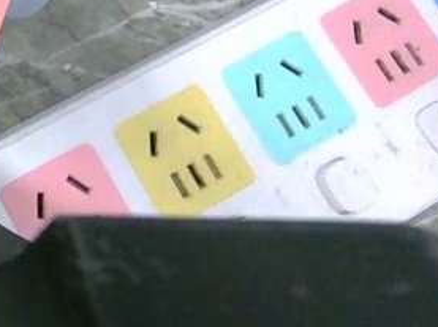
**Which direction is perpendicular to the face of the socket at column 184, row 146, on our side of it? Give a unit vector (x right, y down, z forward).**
x=0.56, y=-0.11, z=-0.82

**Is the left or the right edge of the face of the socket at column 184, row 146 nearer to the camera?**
Left.

